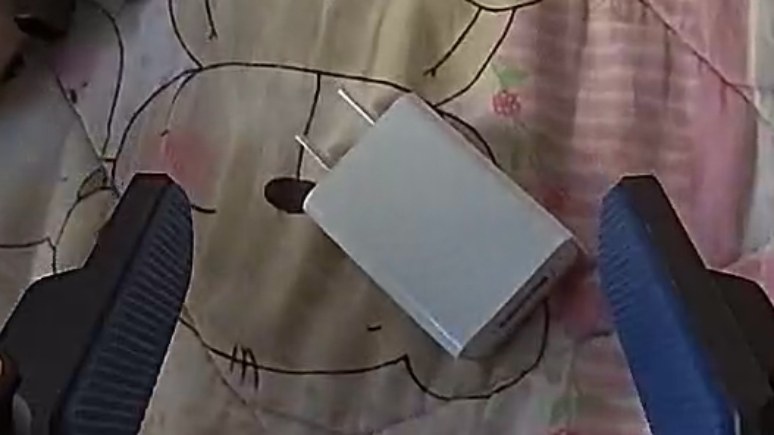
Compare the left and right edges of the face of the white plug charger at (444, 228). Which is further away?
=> Left
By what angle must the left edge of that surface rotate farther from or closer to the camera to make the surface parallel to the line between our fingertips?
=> Turn it closer to the camera by 17°
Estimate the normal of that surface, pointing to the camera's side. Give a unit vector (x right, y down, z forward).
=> [-0.30, -0.24, -0.92]
